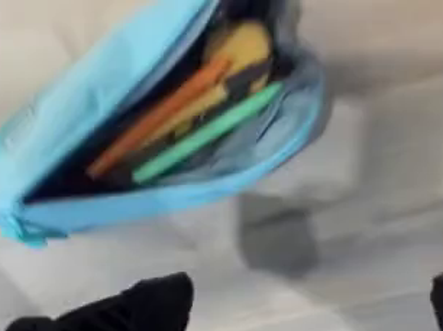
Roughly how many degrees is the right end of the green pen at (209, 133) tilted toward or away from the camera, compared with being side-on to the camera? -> 5° toward.
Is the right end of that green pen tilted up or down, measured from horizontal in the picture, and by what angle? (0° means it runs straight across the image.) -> 32° up.
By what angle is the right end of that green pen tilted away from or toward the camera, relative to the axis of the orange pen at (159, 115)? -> 3° away.
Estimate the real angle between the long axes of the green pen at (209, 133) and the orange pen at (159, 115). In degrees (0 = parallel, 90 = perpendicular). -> 7°.
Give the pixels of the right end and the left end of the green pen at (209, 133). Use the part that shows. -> (283, 86) and (133, 181)
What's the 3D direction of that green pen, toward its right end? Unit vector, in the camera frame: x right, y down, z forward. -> (0.84, -0.54, -0.11)
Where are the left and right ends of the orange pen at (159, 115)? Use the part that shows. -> (89, 174) and (229, 58)
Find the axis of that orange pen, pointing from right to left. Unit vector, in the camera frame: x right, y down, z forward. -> (-0.77, 0.62, 0.17)
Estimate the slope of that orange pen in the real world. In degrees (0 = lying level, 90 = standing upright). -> 2°.
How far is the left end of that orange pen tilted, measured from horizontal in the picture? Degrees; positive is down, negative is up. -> 40
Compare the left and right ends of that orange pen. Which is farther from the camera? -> Left.
